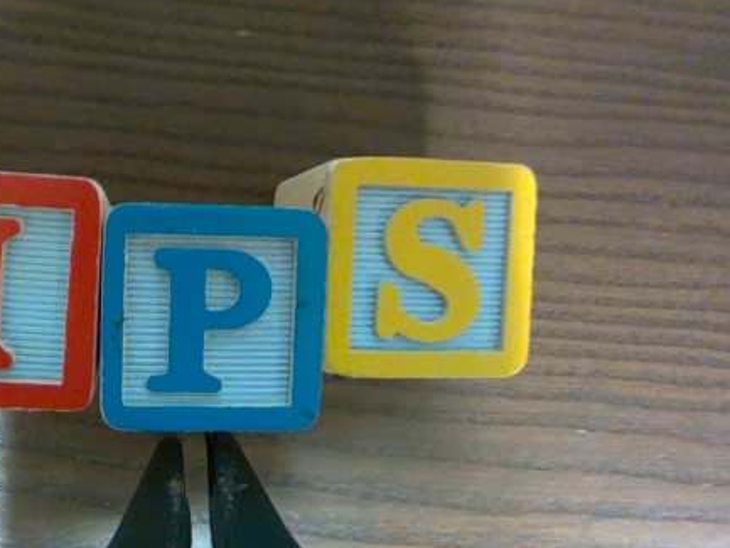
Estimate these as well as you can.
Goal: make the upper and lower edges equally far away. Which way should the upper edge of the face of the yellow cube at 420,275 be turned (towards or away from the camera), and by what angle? turn it away from the camera by 2°
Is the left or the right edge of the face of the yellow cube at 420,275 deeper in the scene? right
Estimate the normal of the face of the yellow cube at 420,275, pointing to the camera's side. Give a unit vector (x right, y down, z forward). x=0.40, y=0.03, z=-0.92
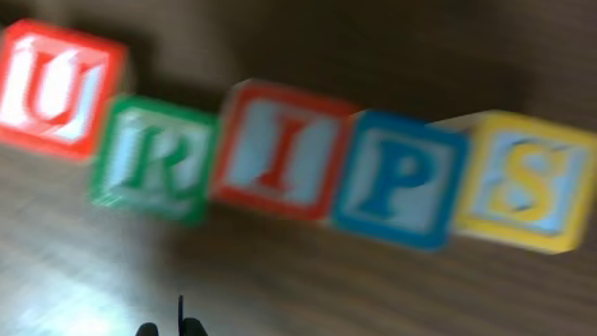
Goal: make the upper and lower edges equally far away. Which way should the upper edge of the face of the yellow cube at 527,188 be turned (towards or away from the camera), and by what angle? 0°
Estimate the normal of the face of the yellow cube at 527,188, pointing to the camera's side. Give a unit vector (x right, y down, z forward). x=0.23, y=-0.06, z=-0.97
